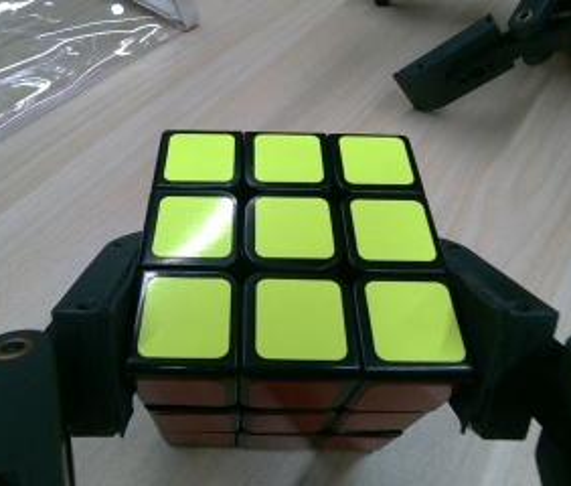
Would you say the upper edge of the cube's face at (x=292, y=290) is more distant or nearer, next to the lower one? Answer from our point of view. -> more distant
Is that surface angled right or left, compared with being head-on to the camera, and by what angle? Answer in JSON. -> {"direction": "right", "degrees": 7}
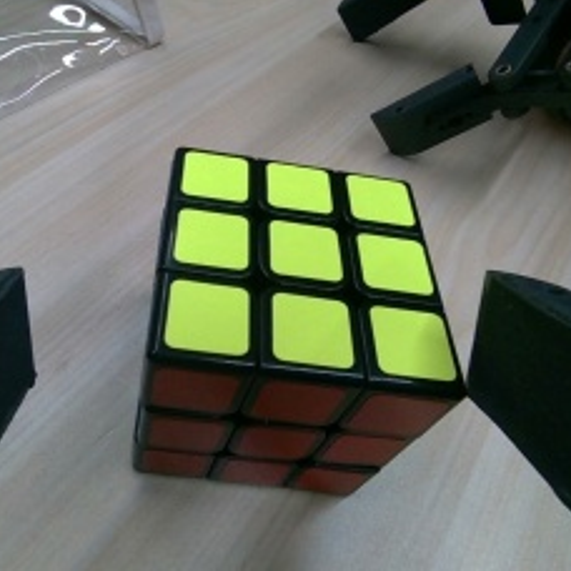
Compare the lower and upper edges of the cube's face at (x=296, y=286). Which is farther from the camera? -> upper
